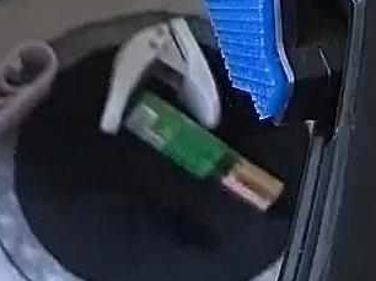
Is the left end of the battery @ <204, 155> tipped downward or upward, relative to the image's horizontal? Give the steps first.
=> Ends: left <132, 104>; right <278, 202>
Result: Upward
